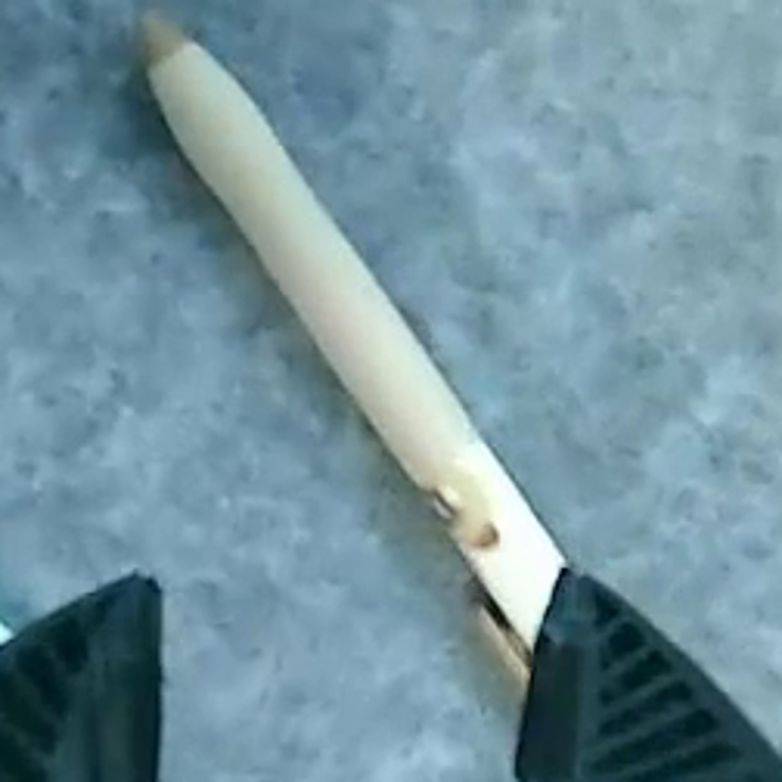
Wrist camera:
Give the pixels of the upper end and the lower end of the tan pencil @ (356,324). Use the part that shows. (147,16) and (568,635)
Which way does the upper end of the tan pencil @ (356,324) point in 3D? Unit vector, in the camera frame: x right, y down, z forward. [-0.56, -0.82, -0.13]
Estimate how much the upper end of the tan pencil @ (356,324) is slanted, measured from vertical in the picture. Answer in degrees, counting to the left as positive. 34
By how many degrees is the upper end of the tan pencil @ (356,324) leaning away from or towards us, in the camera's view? 5 degrees towards
